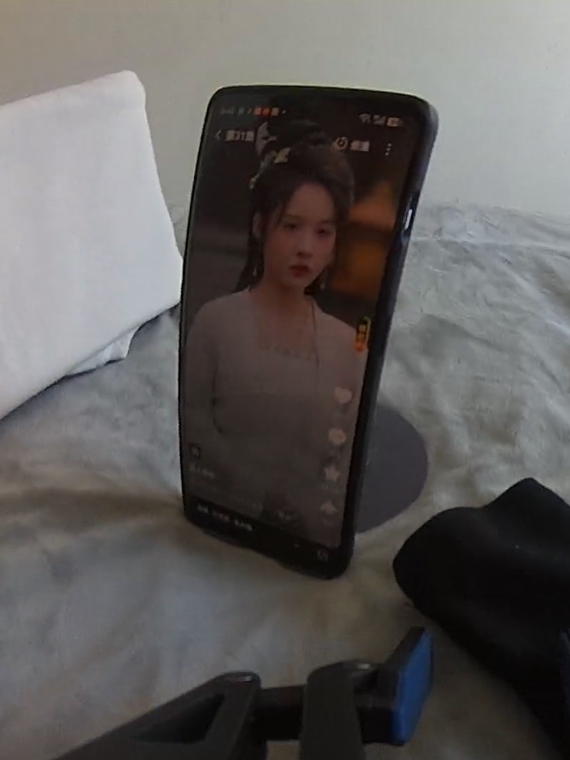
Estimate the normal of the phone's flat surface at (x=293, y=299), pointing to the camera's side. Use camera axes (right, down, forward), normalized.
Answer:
x=-0.47, y=0.31, z=-0.83
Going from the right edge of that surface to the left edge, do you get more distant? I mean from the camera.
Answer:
yes
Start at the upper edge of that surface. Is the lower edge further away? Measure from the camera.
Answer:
yes
